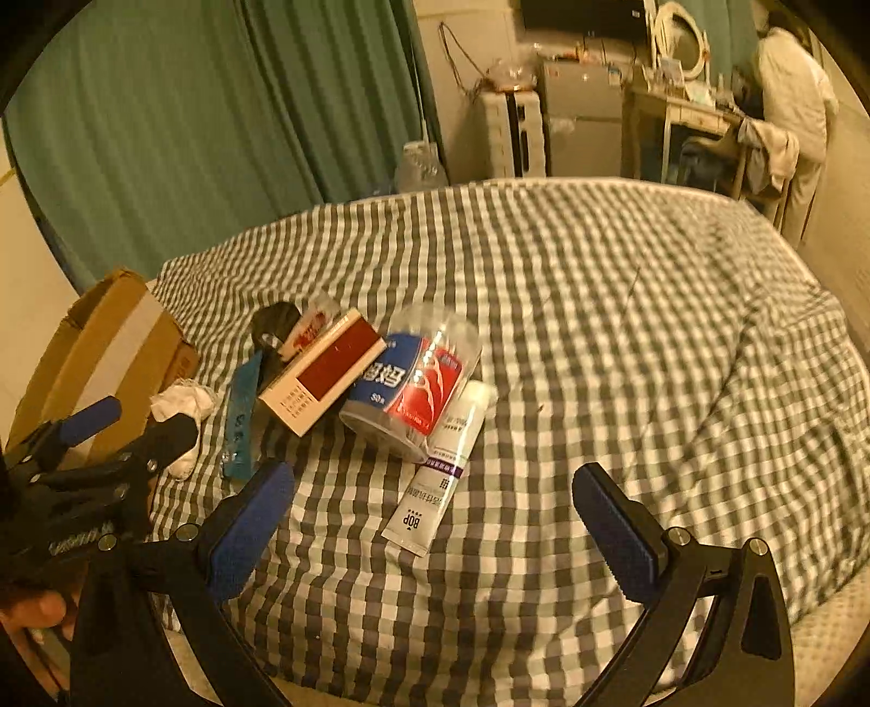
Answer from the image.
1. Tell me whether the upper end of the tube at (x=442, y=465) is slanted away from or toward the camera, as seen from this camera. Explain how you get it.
Ends: upper (x=480, y=380); lower (x=401, y=547)
Axis, lower to upper (right, down, forward): [0.42, -0.79, 0.45]
Result: Away
